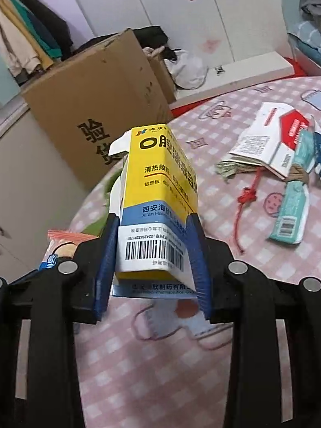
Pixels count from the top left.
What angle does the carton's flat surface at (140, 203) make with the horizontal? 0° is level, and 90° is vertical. 14°
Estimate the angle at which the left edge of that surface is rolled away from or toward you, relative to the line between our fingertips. Away by 15°
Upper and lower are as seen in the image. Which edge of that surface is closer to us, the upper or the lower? Lower
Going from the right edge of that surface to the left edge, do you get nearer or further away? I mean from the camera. Further away
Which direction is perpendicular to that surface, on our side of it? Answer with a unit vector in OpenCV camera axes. [-0.24, -0.47, -0.85]
